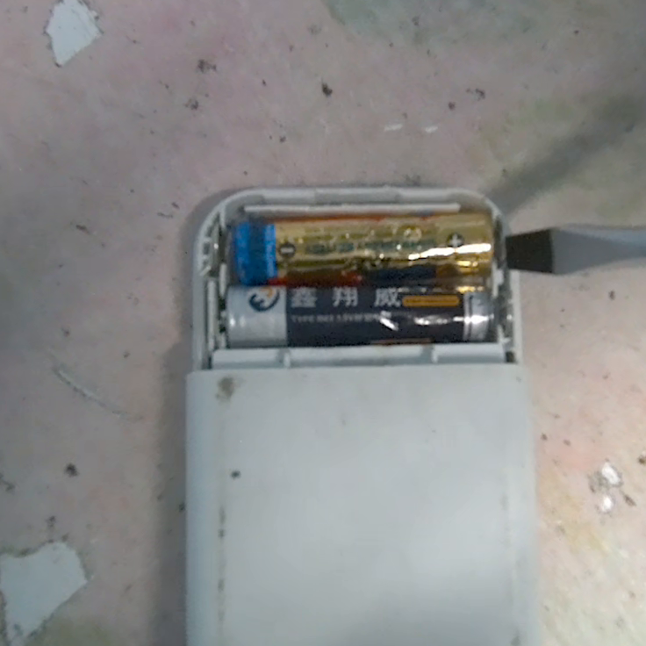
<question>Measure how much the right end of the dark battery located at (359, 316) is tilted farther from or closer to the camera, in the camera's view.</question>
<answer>4° farther from the camera</answer>
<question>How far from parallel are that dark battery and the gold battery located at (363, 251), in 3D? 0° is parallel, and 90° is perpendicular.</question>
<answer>1°</answer>
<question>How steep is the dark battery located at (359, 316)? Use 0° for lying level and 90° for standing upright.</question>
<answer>0°</answer>
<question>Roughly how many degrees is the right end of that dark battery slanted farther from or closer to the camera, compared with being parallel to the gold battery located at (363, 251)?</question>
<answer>1° farther from the camera</answer>
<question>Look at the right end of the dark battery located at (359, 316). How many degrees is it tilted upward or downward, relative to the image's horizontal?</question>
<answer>0°</answer>
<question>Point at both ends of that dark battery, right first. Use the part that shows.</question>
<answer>(492, 315) and (225, 317)</answer>
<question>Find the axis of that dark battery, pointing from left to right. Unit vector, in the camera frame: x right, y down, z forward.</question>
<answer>x=1.00, y=-0.01, z=0.00</answer>
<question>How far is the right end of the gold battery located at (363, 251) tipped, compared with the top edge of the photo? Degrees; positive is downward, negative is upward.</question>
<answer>0</answer>
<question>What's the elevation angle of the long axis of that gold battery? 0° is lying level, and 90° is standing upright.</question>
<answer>1°</answer>
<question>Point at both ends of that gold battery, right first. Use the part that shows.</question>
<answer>(495, 250) and (231, 252)</answer>
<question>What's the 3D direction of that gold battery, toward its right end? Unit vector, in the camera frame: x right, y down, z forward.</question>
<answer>x=1.00, y=-0.01, z=-0.01</answer>
